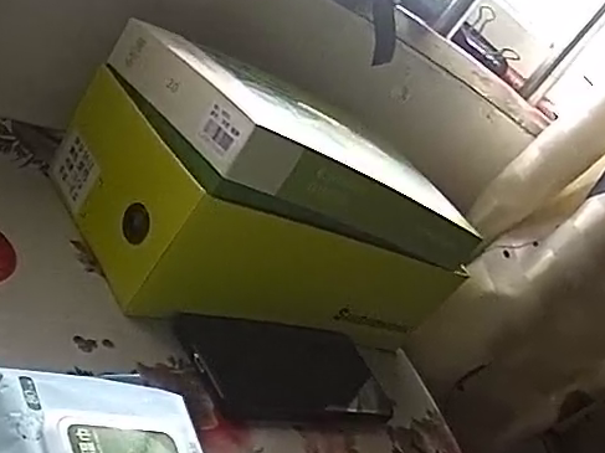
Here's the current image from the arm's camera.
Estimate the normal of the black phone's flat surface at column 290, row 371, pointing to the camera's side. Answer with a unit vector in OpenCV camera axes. [0.57, -0.72, -0.39]
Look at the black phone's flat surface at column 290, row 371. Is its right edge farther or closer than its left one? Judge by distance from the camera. farther
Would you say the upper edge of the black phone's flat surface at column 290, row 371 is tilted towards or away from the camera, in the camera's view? away
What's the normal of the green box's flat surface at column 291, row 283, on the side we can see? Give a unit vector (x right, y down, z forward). [0.45, 0.68, -0.58]
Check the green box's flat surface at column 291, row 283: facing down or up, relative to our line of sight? down
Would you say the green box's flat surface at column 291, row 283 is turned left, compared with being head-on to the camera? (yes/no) no
